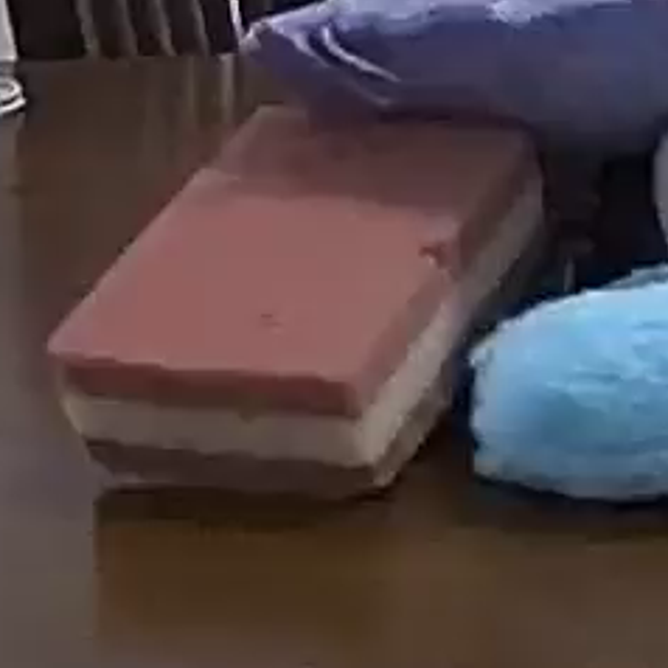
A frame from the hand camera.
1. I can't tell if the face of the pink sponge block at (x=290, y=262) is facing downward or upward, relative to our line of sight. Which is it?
Up
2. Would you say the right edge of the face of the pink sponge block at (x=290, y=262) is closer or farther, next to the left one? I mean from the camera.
Closer
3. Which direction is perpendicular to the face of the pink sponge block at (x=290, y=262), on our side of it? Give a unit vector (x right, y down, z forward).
[-0.18, -0.80, -0.58]
